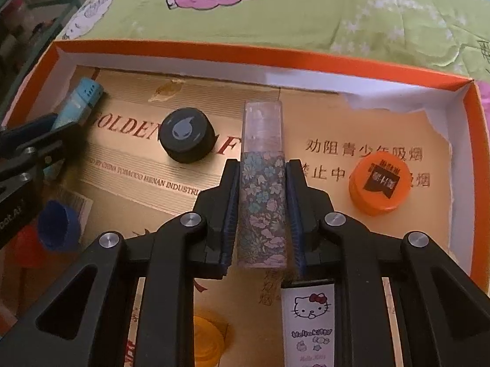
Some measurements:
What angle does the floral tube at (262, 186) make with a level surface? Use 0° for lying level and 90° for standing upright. 3 degrees.
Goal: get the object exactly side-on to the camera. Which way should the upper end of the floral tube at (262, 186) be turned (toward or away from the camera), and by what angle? Turn it toward the camera by 20 degrees.
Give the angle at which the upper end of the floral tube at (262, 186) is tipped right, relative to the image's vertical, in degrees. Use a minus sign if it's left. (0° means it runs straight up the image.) 0
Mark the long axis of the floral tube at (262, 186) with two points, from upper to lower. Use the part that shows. (263, 100) and (262, 271)
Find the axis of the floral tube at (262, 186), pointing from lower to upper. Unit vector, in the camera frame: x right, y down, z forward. (0.04, -0.95, 0.31)
